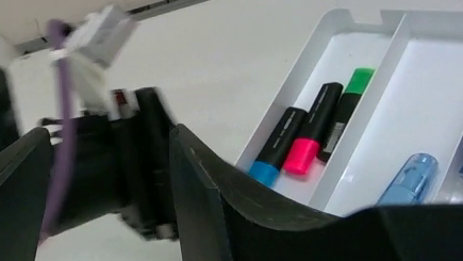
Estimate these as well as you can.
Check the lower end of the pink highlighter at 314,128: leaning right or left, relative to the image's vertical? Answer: Left
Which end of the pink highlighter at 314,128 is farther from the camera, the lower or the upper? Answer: Upper
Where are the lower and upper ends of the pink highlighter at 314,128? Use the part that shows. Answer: 293,174 and 335,82
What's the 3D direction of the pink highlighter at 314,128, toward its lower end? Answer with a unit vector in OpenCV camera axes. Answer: x=-0.44, y=0.82, z=-0.37
